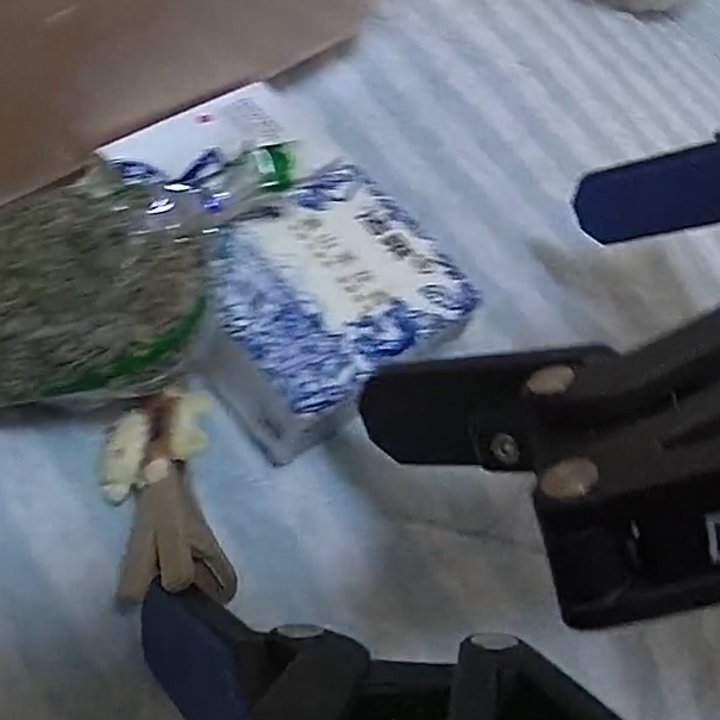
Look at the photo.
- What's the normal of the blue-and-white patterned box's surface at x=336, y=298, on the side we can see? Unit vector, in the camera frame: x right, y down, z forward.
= (0.41, -0.52, -0.75)
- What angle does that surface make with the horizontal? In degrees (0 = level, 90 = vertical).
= 1 degree
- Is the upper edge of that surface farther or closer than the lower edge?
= Farther
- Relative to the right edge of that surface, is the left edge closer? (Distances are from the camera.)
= Yes
